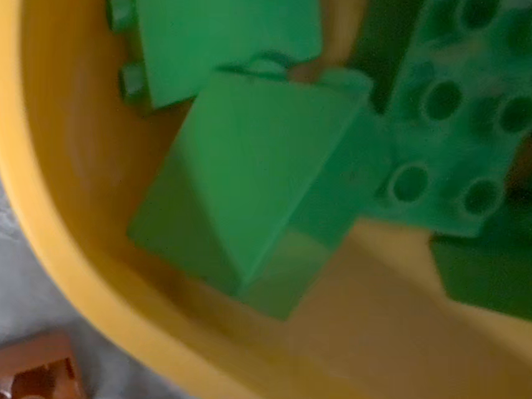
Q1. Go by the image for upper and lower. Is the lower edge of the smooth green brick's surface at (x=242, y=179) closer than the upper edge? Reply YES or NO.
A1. YES

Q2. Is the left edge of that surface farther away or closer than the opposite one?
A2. farther away

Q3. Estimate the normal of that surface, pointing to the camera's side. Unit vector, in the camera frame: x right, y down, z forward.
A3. (-0.30, -0.33, -0.90)

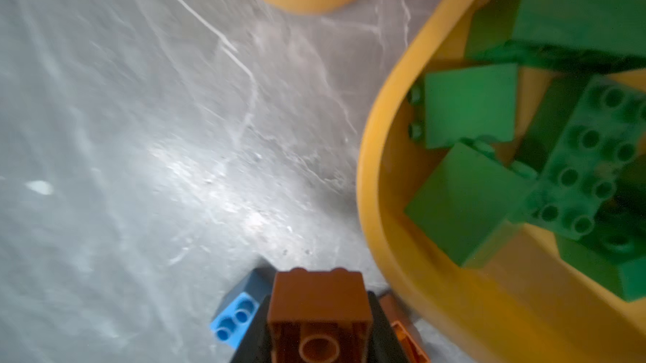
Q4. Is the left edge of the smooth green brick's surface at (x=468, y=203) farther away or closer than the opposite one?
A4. farther away

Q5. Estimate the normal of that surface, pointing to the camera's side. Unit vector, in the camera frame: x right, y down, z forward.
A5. (-0.64, -0.22, -0.73)

